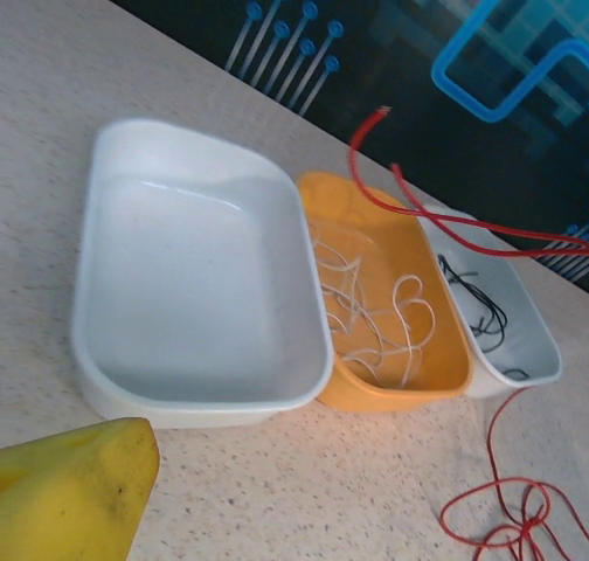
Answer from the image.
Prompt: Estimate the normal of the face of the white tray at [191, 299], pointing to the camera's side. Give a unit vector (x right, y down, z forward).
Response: [0.45, -0.55, -0.70]

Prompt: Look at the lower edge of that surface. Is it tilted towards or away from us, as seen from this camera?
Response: Towards us.

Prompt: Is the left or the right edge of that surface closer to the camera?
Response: The left edge.

